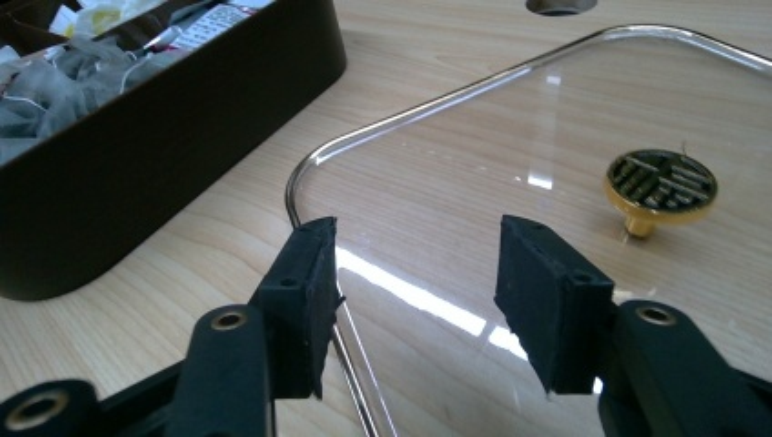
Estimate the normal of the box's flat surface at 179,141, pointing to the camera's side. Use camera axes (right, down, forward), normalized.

[0.81, 0.37, -0.46]

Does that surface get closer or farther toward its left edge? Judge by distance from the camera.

Closer.

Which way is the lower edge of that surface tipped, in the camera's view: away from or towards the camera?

Away from the camera.

